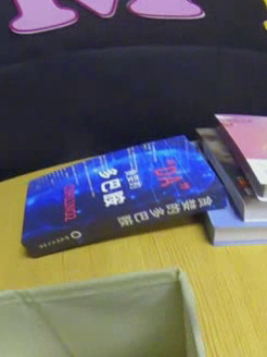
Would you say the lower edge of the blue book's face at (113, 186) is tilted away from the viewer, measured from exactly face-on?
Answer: No.
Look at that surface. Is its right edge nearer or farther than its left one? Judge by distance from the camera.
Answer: Nearer.
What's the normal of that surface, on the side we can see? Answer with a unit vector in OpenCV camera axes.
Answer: [-0.27, -0.78, -0.56]
